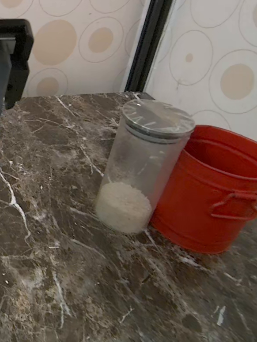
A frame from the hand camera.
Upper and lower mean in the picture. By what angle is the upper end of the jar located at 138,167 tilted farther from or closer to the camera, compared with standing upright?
0 degrees
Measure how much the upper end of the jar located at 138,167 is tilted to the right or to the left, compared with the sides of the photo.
To the right by 19 degrees
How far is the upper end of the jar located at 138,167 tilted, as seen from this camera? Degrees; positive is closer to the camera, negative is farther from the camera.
34
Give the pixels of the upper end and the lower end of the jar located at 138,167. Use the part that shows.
160,101 and 117,231
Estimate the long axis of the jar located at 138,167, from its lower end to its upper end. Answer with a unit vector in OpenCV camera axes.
x=0.25, y=-0.79, z=-0.56
